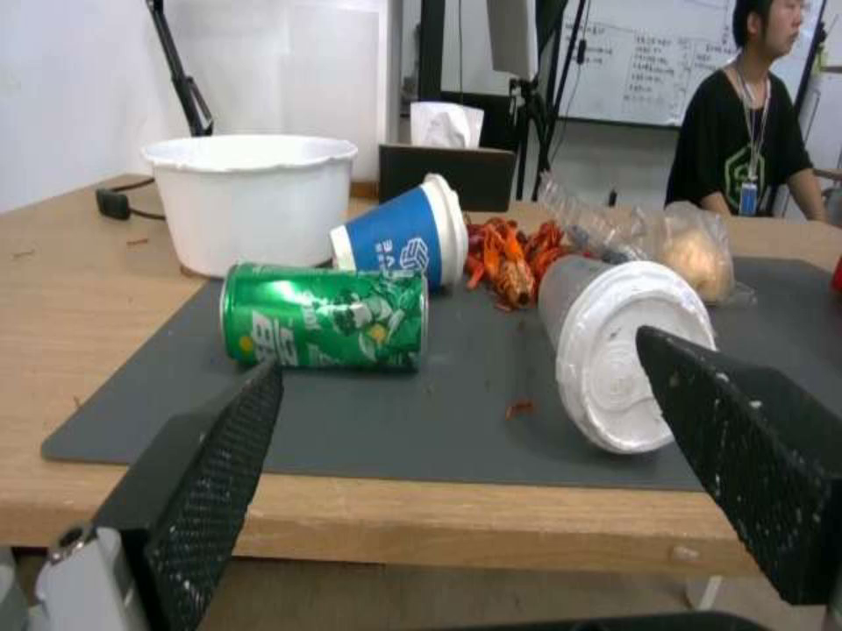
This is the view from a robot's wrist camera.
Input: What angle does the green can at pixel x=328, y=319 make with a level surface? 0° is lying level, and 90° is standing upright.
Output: 0 degrees
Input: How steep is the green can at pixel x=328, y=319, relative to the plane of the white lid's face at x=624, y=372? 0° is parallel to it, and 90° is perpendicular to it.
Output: 8 degrees
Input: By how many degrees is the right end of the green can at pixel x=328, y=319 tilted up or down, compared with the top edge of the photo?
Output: down by 2 degrees
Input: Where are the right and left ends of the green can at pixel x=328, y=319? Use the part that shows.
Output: x=427, y=323 and x=220, y=314
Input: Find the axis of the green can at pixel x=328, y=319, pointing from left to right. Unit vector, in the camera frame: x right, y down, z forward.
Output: [1.00, 0.03, 0.05]
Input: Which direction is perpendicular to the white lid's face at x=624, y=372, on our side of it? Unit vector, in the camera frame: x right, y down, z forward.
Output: [-0.09, 0.20, -0.98]
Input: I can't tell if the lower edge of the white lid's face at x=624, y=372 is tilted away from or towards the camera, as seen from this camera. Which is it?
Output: away
